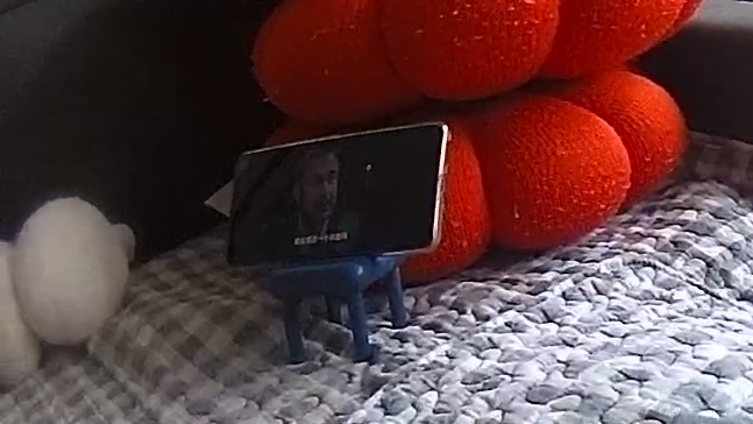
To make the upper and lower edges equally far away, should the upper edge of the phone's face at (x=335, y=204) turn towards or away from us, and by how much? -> Turn it towards us by 17 deg
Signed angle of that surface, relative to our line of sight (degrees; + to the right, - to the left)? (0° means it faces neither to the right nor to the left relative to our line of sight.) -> -34
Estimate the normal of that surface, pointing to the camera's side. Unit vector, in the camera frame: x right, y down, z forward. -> (-0.49, -0.24, -0.83)
